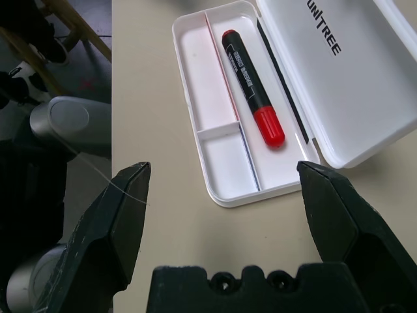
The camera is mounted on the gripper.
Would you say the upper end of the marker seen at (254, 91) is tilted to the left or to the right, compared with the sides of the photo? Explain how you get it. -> Ends: upper (227, 30); lower (278, 147)
Result: left
